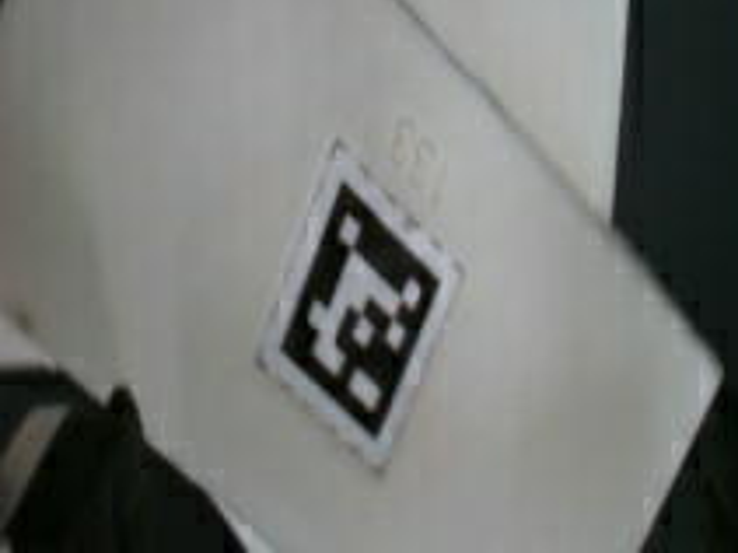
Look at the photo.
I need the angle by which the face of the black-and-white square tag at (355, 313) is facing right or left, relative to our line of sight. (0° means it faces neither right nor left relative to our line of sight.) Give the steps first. Normal (right, down, forward): (0.02, 0.41, -0.91)
Result: 0 degrees
